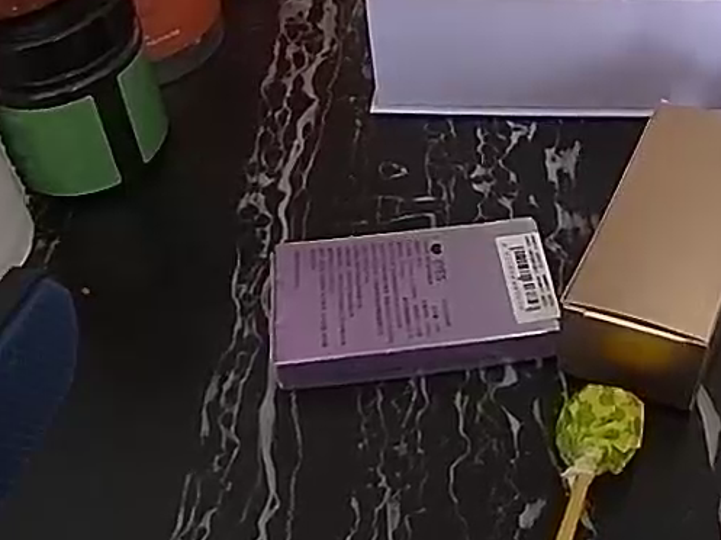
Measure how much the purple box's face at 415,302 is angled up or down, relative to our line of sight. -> Up by 36°.
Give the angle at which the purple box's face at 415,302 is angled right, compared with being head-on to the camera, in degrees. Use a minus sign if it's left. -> -5
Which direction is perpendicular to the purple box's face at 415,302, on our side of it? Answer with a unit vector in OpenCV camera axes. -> [-0.11, -0.62, -0.78]
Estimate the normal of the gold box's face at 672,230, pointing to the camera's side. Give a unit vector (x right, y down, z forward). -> [-0.11, -0.64, -0.76]
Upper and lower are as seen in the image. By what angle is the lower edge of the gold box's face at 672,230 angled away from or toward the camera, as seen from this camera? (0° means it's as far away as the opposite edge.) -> Toward by 43°.
